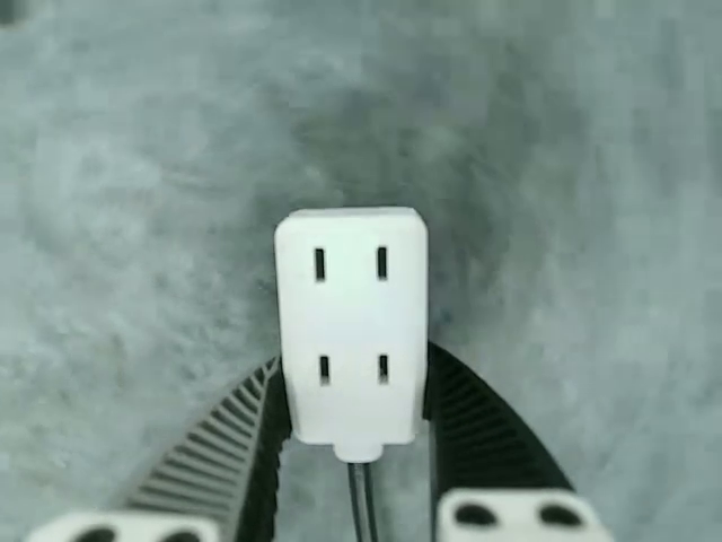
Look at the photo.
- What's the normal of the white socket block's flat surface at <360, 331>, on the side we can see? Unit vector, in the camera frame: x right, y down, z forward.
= x=-0.10, y=0.38, z=-0.92
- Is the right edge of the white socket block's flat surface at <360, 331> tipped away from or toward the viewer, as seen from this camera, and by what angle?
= 6° toward
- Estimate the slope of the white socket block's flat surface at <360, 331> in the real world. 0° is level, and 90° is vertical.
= 7°
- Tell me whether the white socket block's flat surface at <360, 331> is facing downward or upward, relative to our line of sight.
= down
